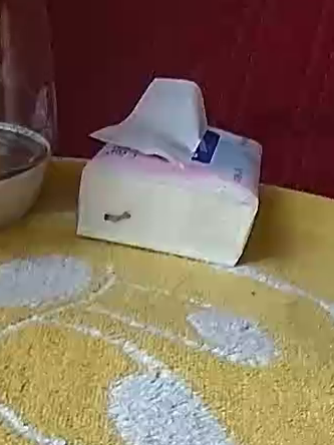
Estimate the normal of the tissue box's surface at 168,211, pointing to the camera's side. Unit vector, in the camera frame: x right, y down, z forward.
(-0.13, 0.24, -0.96)
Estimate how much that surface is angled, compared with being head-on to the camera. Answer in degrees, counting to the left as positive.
8
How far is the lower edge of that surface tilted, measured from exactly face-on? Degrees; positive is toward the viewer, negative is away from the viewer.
-13
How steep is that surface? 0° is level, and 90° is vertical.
84 degrees
